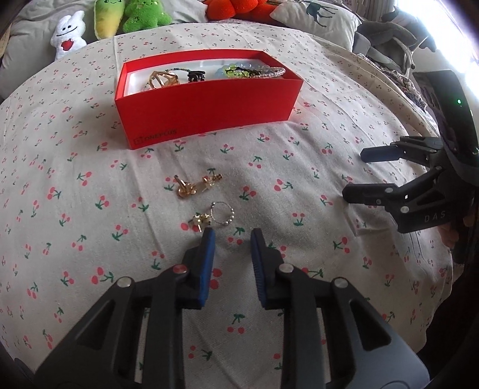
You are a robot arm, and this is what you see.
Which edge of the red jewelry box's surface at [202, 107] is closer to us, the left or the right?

Left.

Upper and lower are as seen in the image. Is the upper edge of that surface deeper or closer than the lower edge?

Closer.

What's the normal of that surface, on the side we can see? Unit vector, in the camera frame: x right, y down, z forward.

(0.39, 0.81, -0.43)

